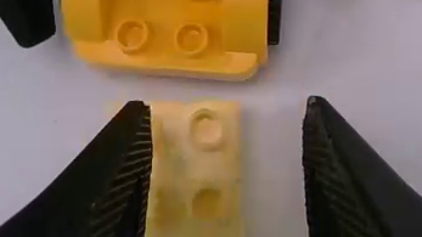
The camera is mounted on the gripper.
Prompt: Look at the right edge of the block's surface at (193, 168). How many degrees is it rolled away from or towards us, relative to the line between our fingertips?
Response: 1° towards

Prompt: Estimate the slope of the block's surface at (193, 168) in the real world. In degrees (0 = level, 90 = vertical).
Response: 5°

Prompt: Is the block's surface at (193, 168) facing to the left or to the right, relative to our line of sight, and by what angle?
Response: 5° left

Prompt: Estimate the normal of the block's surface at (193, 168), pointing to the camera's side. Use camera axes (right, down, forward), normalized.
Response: [-0.06, -0.09, -0.99]

